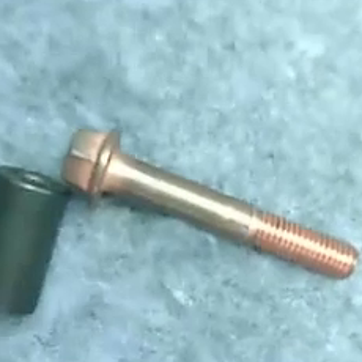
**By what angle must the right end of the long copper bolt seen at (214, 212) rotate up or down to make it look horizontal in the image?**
Turn it 22° up.

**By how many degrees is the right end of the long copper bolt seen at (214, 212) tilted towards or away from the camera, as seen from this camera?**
7° away from the camera.

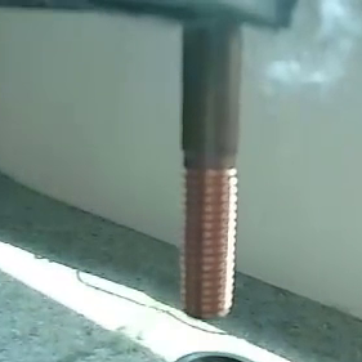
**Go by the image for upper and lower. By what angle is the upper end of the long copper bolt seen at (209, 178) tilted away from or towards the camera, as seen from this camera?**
7° towards the camera.

